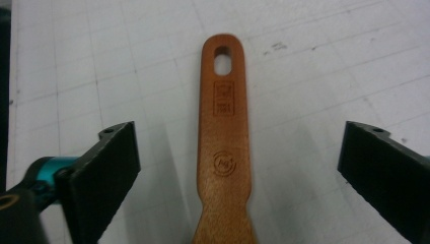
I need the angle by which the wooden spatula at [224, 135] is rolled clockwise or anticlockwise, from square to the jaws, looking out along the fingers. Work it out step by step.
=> Ends: upper [223, 34]; lower [224, 242]
Axis, lower to upper (right, down, forward): (0.01, -0.92, 0.40)
Fingers: (0.00, -0.31, 0.95)
Result: clockwise by 1 degree
